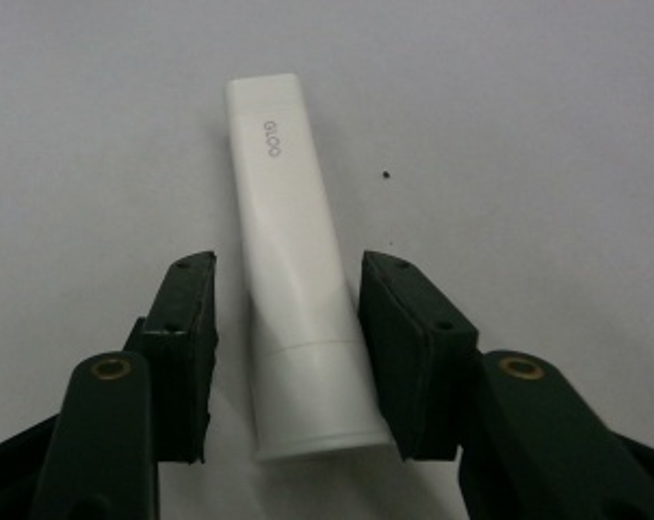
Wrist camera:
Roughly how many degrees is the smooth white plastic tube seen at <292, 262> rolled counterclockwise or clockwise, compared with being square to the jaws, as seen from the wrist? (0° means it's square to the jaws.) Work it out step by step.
Ends: upper <255, 76>; lower <330, 452>
Axis, lower to upper (right, down, forward): (-0.21, -0.88, 0.42)
Fingers: (-0.16, -0.31, 0.94)
Result: 11° CCW.
